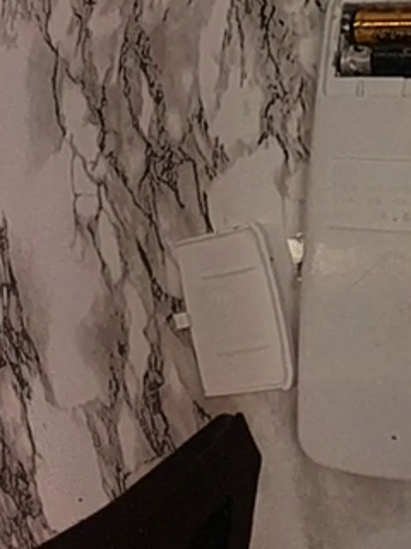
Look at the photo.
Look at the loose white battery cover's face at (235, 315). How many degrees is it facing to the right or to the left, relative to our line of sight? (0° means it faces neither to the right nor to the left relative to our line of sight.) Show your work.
Normal (right, down, forward): x=-0.52, y=0.03, z=-0.85
Result: To the left by 29 degrees

